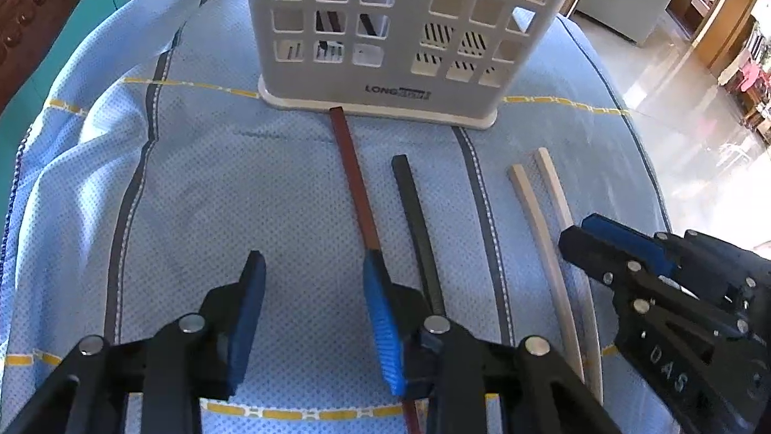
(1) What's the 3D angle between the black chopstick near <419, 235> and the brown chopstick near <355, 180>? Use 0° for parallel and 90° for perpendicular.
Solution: 5°
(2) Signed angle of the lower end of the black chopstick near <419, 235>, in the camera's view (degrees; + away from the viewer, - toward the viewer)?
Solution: -18
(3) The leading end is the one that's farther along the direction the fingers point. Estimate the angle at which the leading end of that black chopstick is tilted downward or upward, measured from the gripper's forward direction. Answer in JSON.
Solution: {"direction": "up", "degrees": 44}
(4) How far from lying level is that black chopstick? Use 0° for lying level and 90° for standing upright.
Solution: 3°
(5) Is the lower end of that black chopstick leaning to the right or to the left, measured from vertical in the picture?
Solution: right
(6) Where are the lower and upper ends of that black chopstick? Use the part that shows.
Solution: <437, 316> and <397, 155>
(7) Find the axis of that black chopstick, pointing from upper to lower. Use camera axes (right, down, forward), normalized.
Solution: (0.21, 0.91, -0.37)
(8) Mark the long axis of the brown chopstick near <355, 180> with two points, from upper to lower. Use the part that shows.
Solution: <334, 108> and <374, 252>
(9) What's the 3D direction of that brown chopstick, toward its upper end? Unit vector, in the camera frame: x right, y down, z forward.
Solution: (-0.27, -0.91, 0.31)
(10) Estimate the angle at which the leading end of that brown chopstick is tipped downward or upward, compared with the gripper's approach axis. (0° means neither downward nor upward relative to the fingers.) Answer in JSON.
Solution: {"direction": "up", "degrees": 46}
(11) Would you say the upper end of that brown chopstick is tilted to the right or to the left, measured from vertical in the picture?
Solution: left
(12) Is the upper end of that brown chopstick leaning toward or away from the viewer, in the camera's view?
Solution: away
